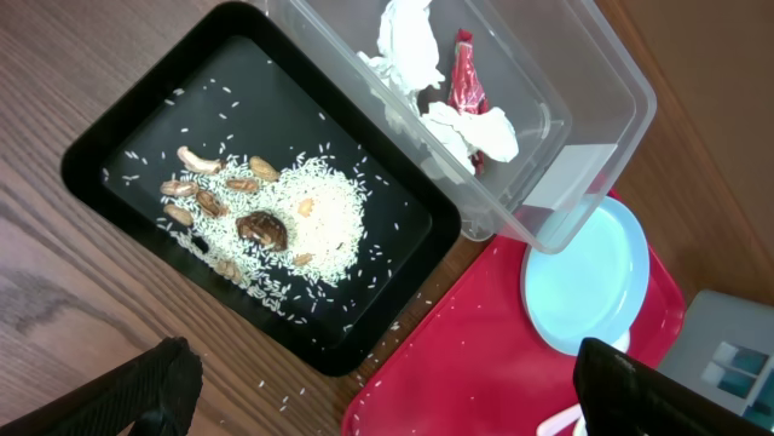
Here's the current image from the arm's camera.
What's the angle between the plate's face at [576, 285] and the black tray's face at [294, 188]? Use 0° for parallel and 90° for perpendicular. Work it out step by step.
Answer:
Normal (right, down, forward): x=0.33, y=0.07, z=-0.94
Other normal: x=0.34, y=0.06, z=-0.94
Result: 1 degree
